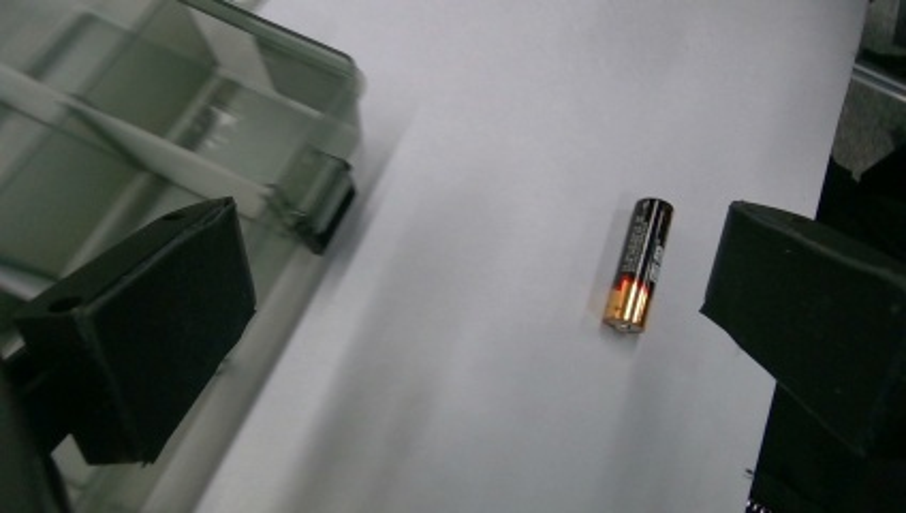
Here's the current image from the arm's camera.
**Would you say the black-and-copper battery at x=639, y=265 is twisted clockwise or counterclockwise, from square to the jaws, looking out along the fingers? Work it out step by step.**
Ends: upper x=655, y=198; lower x=624, y=331
Axis, lower to upper (right, down, forward): x=0.33, y=-0.90, z=0.28
Fingers: x=0.00, y=-0.30, z=0.95
Result: Clockwise

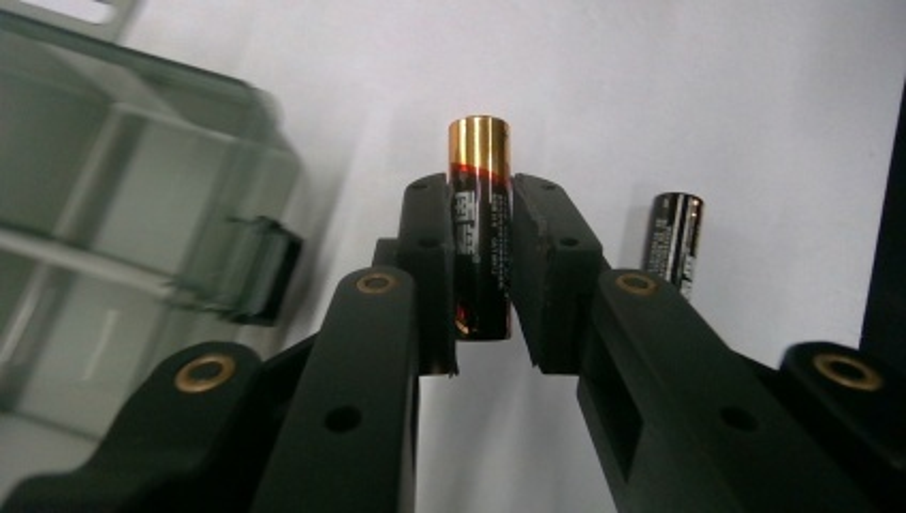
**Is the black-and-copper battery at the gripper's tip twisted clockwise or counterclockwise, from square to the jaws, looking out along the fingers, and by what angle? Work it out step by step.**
Ends: upper x=481, y=116; lower x=482, y=338
Axis, lower to upper (right, down, forward): x=-0.01, y=-1.00, z=-0.03
Fingers: x=0.00, y=-0.30, z=0.95
Result: 0°

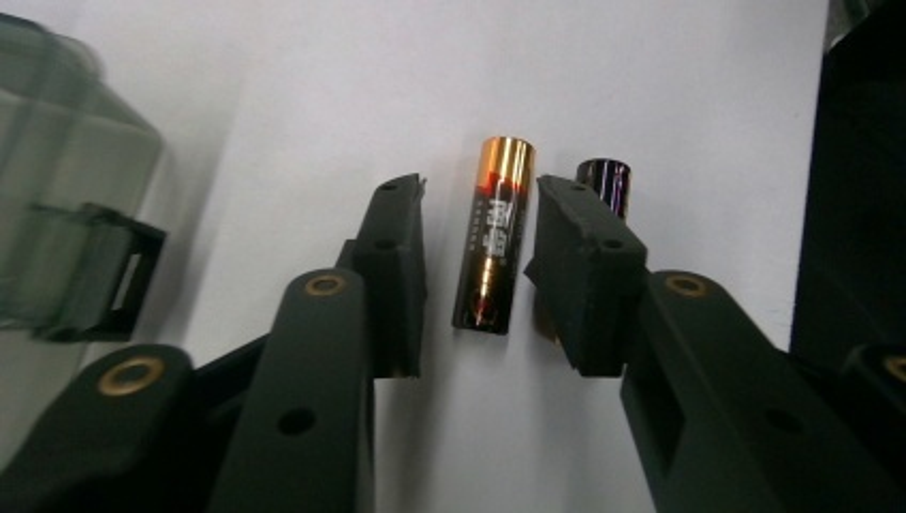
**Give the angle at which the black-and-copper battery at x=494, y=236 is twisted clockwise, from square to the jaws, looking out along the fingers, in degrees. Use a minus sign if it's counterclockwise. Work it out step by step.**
Ends: upper x=510, y=138; lower x=478, y=332
Axis, lower to upper (right, down, forward): x=0.17, y=-0.98, z=0.14
Fingers: x=0.00, y=-0.30, z=0.95
Result: 11

